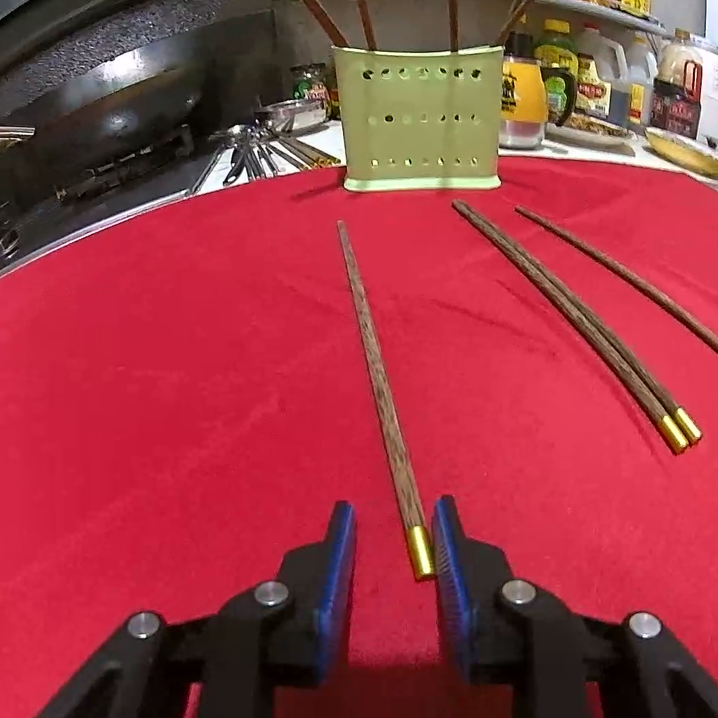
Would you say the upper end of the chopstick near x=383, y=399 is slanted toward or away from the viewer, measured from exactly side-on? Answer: away
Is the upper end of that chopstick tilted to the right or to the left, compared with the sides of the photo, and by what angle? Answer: 14° left
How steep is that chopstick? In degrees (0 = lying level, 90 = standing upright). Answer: 0°
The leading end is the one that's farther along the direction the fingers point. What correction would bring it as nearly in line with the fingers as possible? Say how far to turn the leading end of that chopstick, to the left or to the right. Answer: turn it 12° right
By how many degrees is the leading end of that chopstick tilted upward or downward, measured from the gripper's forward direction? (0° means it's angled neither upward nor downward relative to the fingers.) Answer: 34° up
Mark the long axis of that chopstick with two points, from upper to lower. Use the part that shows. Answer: x=341, y=220 and x=427, y=579
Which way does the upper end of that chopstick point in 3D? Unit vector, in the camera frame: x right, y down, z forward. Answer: x=-0.13, y=-0.65, z=0.75
